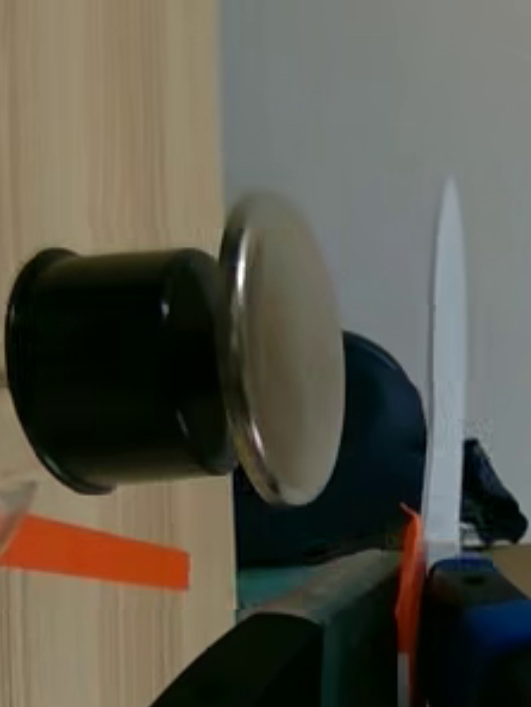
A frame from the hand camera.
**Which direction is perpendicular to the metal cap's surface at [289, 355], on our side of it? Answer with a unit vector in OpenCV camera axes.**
x=0.93, y=-0.08, z=-0.36

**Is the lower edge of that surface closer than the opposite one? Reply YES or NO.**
YES

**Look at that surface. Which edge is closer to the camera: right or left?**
Left.

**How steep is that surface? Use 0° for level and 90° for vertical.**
3°.

